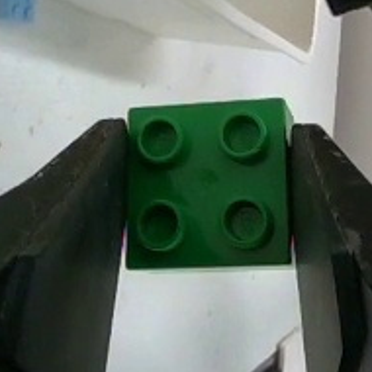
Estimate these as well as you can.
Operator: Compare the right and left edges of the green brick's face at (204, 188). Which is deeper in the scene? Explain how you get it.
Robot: Normal (right, down, forward): (-0.23, -0.14, -0.96)
Result: left
